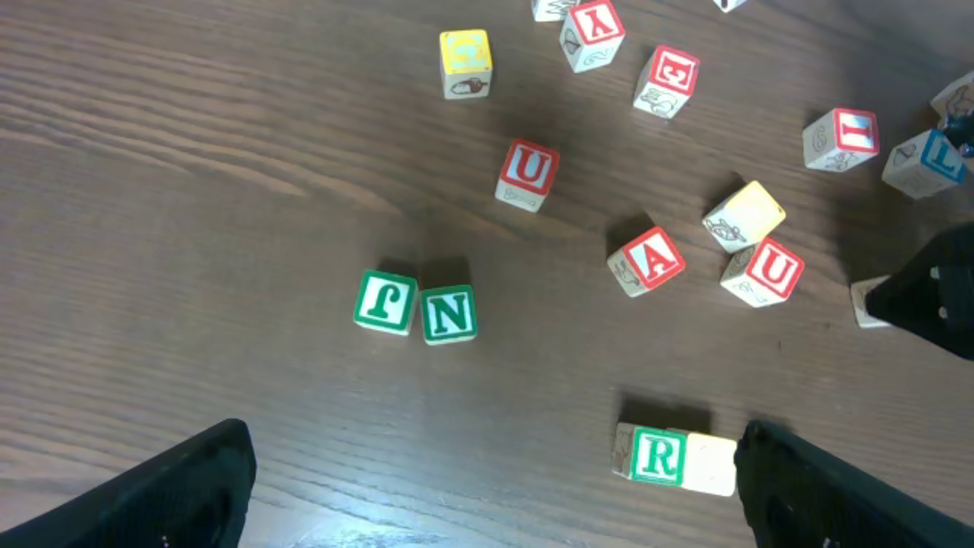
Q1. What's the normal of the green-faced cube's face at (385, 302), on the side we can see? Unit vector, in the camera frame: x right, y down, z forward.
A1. x=0.08, y=-0.19, z=-0.98

